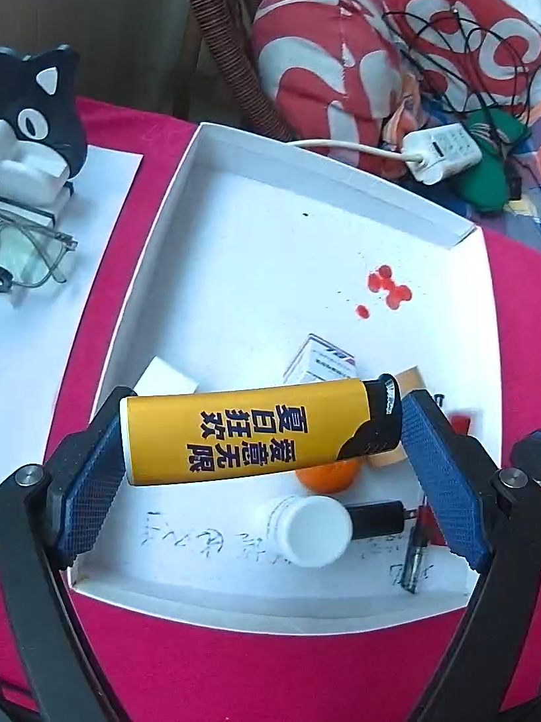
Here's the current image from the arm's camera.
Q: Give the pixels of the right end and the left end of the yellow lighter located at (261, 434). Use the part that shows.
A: (402, 410) and (119, 446)
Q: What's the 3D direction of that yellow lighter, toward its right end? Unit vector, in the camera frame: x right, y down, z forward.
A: [0.96, -0.09, 0.26]
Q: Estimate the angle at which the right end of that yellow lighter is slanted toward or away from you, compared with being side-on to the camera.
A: Away from me by 14°.
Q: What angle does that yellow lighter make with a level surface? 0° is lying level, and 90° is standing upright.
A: 4°.
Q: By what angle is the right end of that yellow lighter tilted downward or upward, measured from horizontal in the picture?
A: Upward by 7°.
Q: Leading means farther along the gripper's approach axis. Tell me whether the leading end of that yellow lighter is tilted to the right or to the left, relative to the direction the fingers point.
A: To the right.
